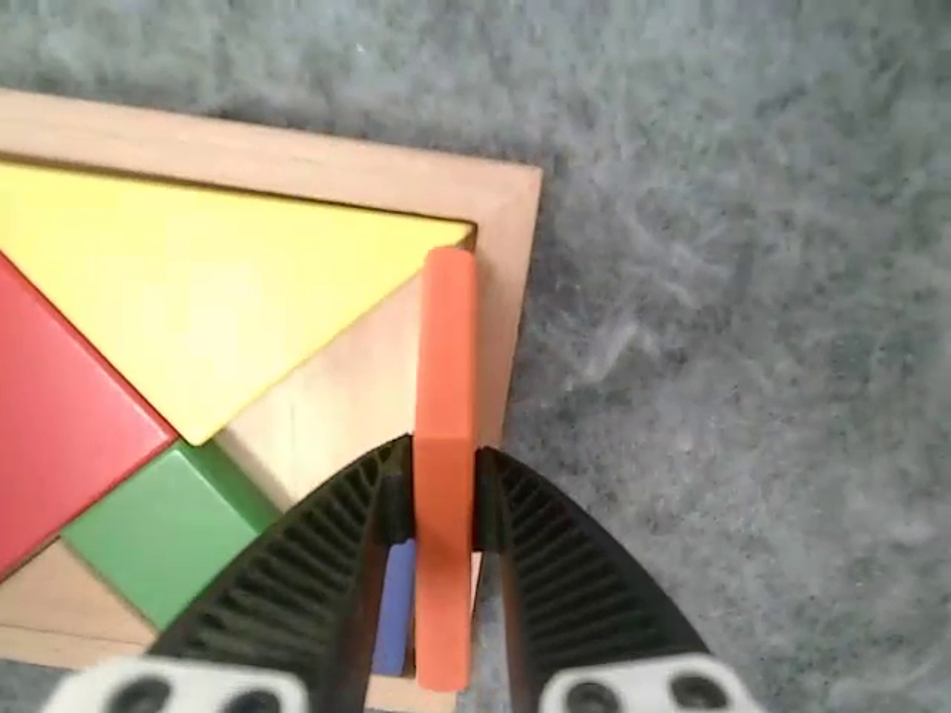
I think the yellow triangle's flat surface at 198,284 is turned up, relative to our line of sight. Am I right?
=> no
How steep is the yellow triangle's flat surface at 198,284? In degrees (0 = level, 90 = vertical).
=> 2 degrees
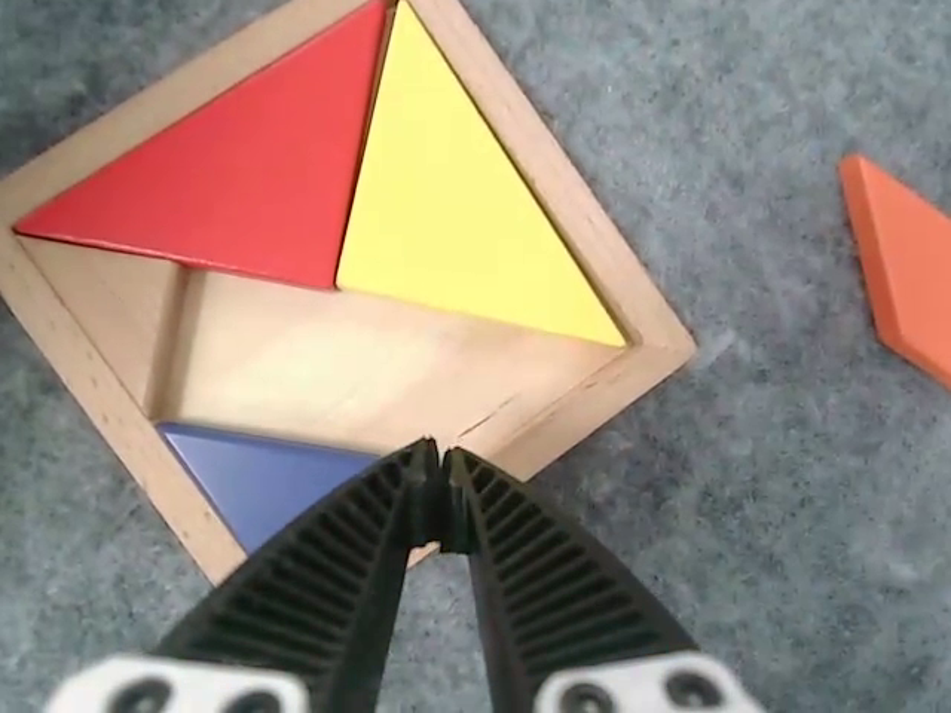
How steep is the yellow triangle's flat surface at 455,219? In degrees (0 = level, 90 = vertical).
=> 2 degrees
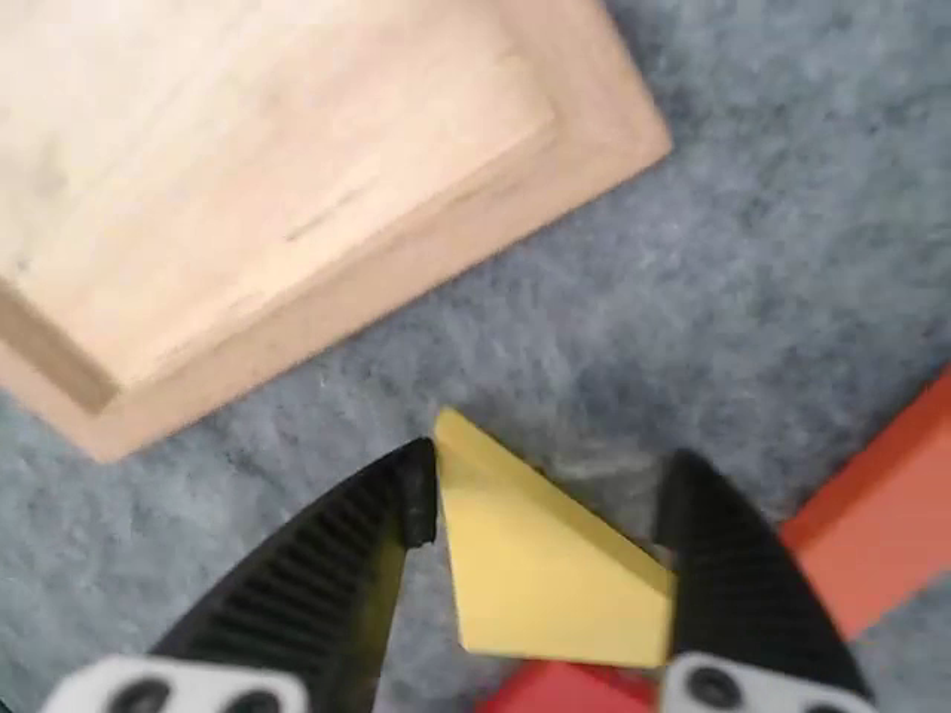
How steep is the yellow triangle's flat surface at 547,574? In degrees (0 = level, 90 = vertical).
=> 2 degrees
